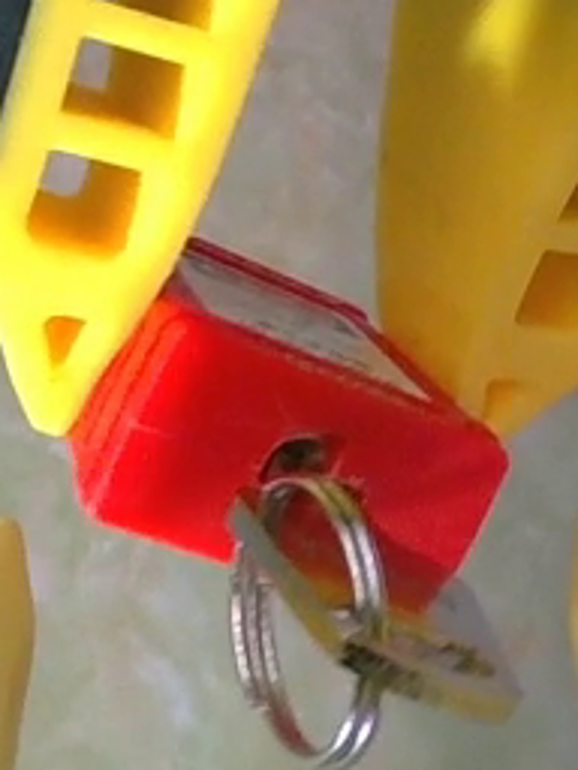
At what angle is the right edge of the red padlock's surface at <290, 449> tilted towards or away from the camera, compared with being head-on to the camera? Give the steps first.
Normal (right, down, forward): [0.29, 0.40, -0.87]
Result: Away by 19°
